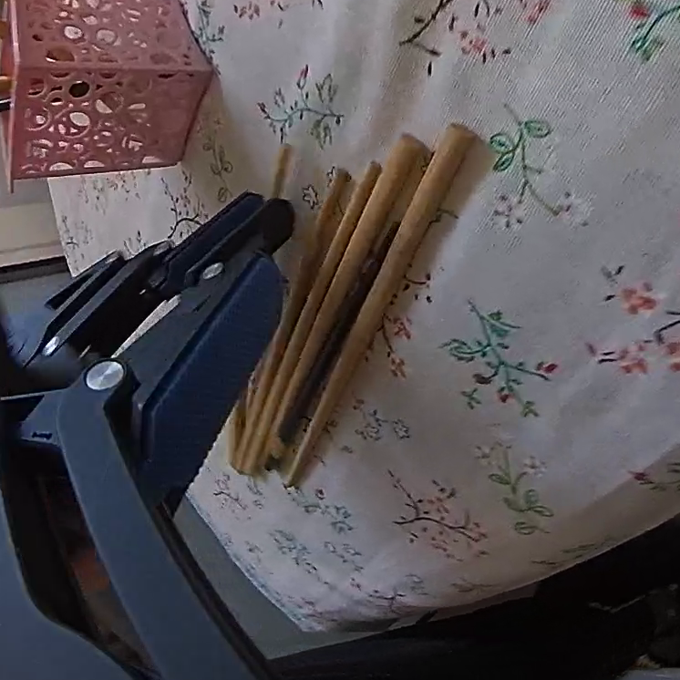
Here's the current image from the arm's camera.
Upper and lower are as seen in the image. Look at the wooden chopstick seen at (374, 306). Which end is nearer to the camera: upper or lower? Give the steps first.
Ends: upper (465, 128); lower (288, 482)
Axis, lower to upper (right, down, forward): (0.30, -0.62, -0.72)
Result: Upper
